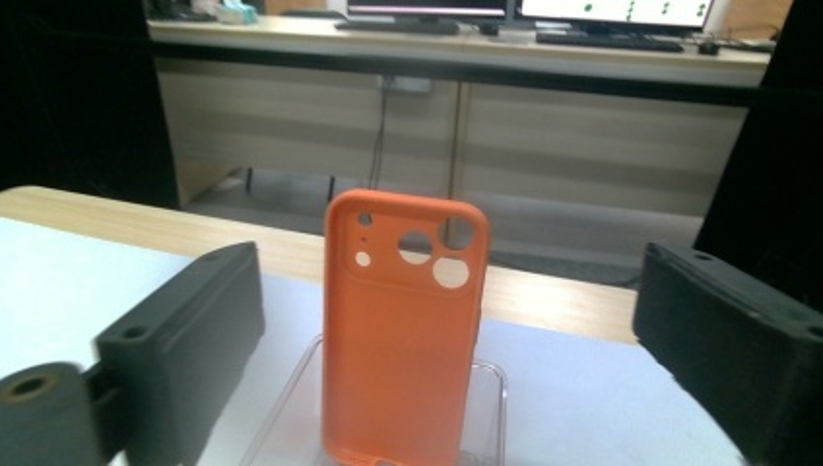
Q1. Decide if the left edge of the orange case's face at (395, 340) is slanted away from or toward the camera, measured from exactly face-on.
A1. Away.

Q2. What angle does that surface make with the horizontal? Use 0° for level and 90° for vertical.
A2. 71°.

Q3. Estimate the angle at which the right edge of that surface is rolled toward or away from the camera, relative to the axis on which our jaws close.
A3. Toward by 10°.

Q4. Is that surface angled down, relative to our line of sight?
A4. Yes.

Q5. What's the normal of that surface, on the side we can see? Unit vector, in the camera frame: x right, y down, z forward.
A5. (-0.17, 0.27, -0.95)

